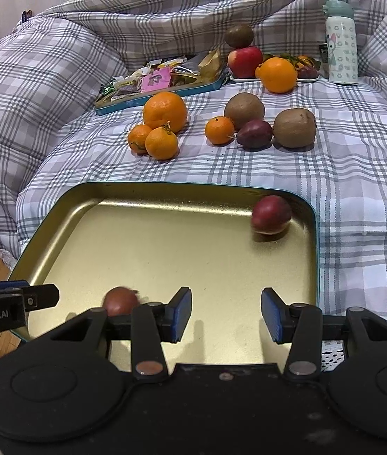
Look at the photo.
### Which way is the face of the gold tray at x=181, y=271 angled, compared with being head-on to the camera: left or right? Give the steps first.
Normal (right, down, forward): [-0.20, -0.62, -0.76]
Result: left

